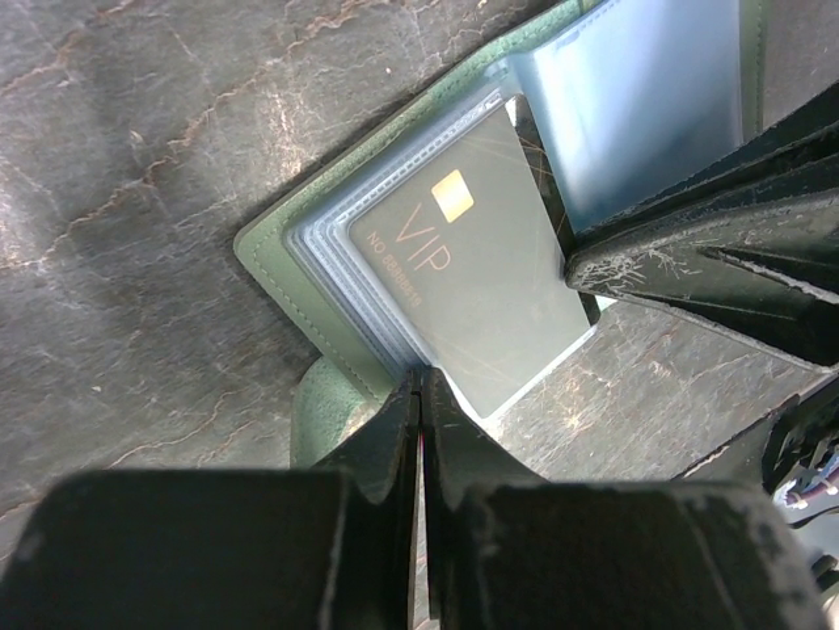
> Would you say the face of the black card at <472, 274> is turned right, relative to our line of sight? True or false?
true
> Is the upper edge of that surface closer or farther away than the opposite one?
closer
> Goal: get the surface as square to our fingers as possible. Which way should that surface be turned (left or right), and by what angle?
turn it 31° left
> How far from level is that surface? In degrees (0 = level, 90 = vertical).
1°
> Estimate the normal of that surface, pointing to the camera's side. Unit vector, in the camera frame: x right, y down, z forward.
(0.48, 0.40, -0.78)
